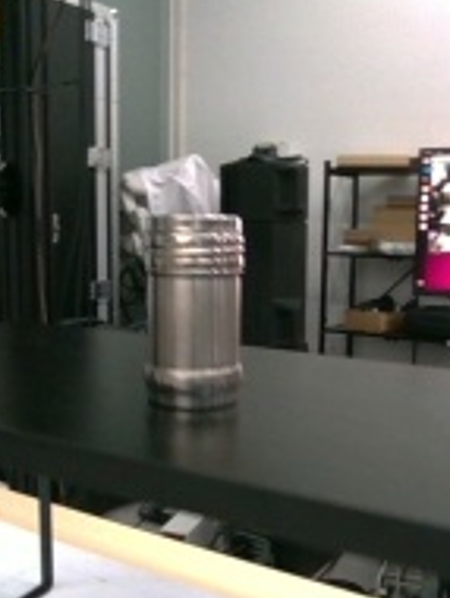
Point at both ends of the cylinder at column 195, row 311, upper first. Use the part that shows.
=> column 201, row 214 and column 190, row 408
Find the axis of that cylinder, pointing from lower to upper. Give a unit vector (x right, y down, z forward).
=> (0.07, -0.99, -0.13)
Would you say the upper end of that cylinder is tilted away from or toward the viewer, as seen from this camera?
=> toward the viewer
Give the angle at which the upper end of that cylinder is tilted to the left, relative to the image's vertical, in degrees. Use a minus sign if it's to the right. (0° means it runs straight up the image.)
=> -3
